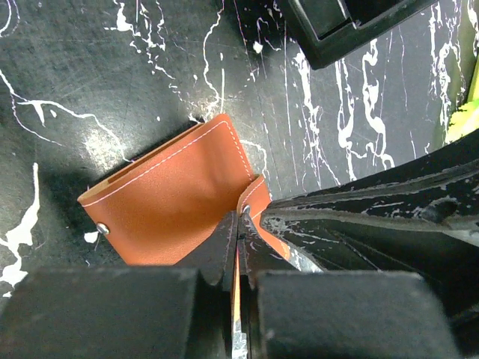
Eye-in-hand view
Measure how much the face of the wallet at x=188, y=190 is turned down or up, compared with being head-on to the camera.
7 deg down.
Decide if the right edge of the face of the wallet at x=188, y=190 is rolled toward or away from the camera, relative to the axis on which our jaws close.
Away.
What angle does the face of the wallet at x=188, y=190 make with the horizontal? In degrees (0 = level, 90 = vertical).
3 deg.
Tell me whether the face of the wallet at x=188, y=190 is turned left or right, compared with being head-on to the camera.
Right.
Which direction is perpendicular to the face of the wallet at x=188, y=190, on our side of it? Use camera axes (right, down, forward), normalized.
(0.54, 0.08, -0.83)
